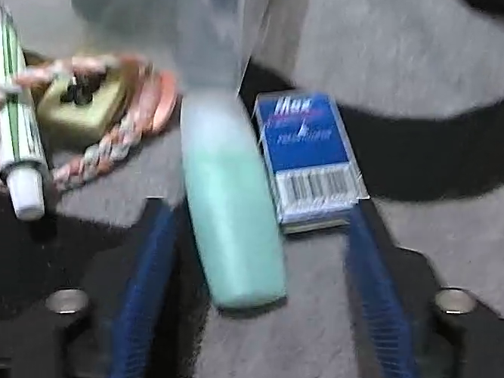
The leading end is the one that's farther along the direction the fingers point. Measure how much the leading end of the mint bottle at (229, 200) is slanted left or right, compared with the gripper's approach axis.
Left by 13 deg.

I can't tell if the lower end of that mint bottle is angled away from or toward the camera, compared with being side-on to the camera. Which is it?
Toward.

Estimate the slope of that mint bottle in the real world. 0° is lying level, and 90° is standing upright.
3 deg.

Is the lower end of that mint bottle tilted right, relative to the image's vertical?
Yes.

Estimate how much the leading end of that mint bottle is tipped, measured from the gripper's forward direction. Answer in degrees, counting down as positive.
-36

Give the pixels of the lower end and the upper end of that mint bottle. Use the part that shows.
(250, 311) and (211, 88)

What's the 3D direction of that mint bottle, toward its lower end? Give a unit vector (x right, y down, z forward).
[0.18, 0.87, -0.46]

